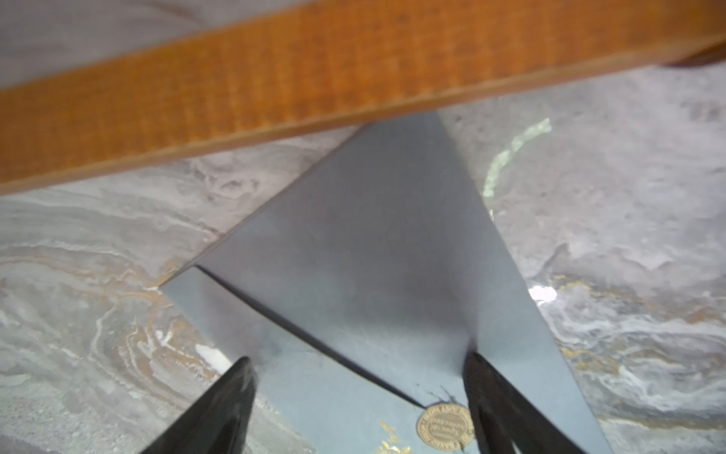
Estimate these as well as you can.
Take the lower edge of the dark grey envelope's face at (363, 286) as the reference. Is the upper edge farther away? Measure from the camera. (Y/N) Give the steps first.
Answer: Normal (right, down, forward): x=-0.07, y=0.36, z=-0.93
Result: N
